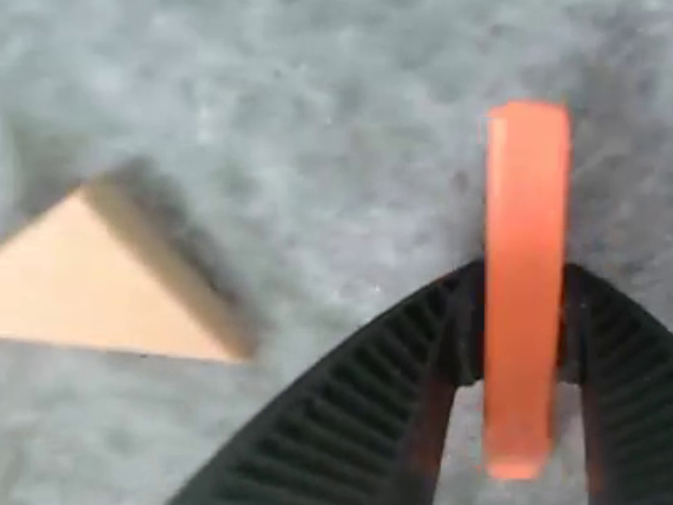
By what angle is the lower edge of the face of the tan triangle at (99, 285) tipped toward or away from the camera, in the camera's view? 29 degrees away from the camera
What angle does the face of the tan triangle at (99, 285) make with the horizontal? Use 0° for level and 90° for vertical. 3 degrees
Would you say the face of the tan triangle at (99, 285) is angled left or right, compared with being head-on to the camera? Left
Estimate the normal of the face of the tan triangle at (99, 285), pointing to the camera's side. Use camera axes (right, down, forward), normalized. [-0.16, 0.42, -0.90]
